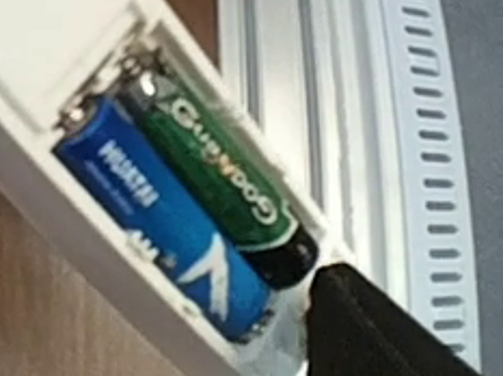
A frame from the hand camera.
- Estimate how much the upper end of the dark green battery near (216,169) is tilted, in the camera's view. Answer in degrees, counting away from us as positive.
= -27
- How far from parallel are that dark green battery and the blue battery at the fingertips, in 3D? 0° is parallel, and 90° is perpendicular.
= 5 degrees
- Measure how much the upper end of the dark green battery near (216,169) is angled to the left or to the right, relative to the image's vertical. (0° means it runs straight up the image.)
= 38 degrees left
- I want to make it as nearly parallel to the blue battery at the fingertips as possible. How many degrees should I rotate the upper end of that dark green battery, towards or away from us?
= turn it 5 degrees towards us
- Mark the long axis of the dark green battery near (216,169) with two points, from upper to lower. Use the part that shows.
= (130,60) and (302,278)
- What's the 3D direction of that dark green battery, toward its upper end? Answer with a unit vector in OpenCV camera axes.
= [-0.54, -0.69, -0.48]
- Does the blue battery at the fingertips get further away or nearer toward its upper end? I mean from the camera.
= nearer
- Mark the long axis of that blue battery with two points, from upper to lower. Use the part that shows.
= (74,111) and (260,326)
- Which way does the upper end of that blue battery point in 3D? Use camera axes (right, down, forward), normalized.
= [-0.51, -0.66, -0.55]
